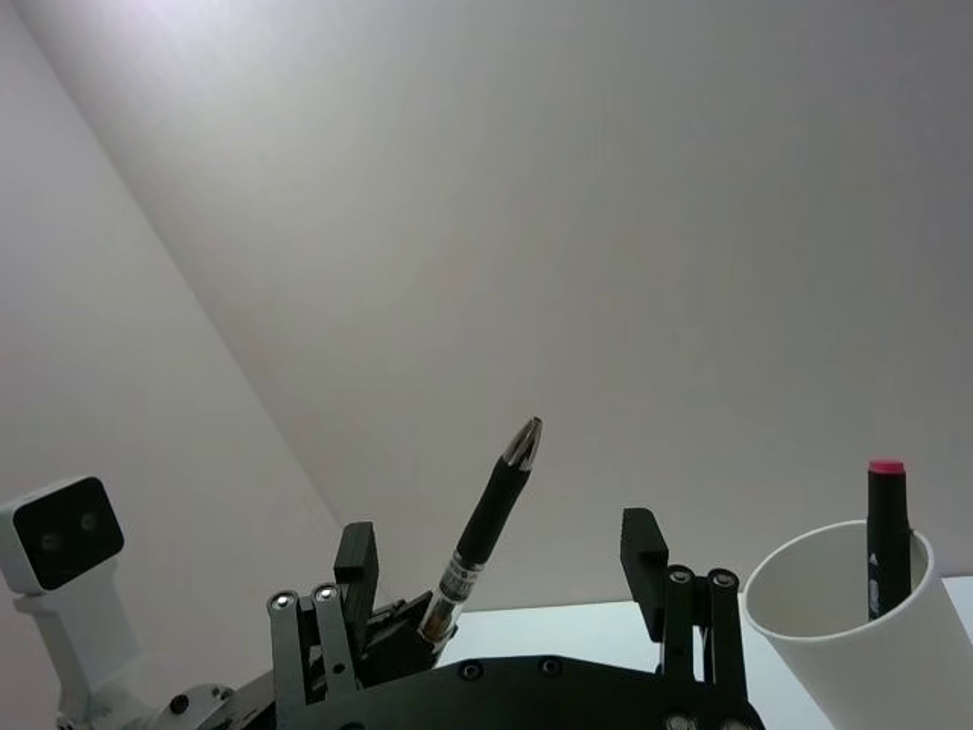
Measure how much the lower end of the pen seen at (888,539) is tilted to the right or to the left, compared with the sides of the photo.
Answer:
1° right
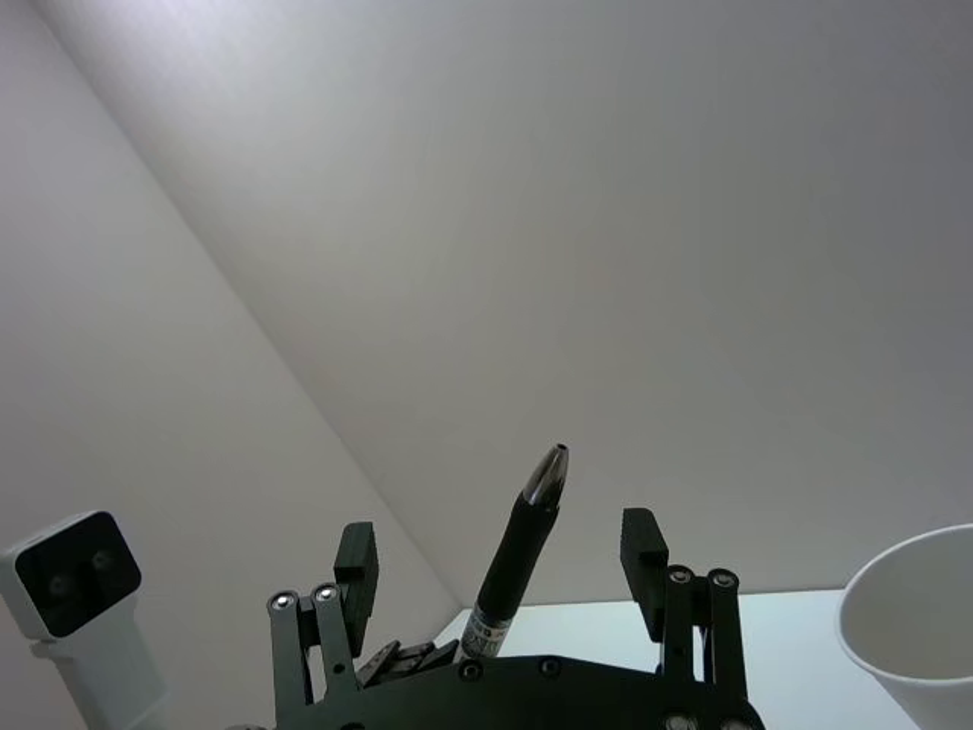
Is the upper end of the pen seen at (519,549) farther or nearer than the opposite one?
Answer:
Nearer
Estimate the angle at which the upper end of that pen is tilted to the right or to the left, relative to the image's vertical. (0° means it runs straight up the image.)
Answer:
22° right
